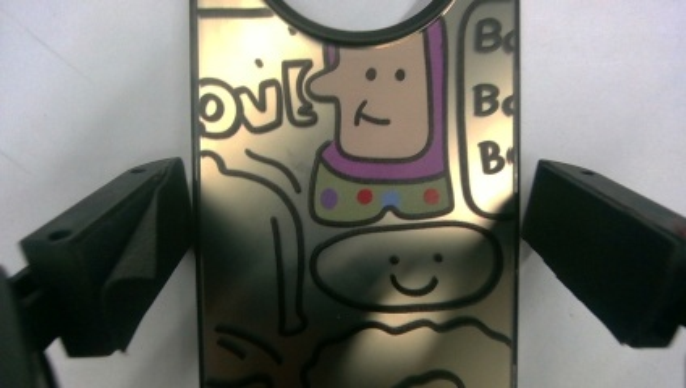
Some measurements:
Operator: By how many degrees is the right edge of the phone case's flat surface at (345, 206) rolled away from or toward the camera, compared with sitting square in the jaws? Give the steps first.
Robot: Normal (right, down, forward): (0.03, 0.04, -1.00)
Line between the fingertips: (1.00, 0.00, 0.00)
Result: away by 2°
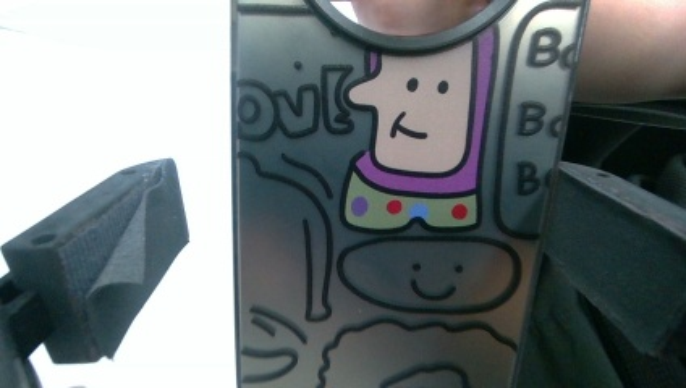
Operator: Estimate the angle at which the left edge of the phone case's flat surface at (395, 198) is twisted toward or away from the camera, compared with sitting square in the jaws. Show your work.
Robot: Normal (right, down, forward): (0.02, 0.21, -0.98)
Line between the fingertips: (1.00, 0.00, 0.00)
Result: toward by 1°
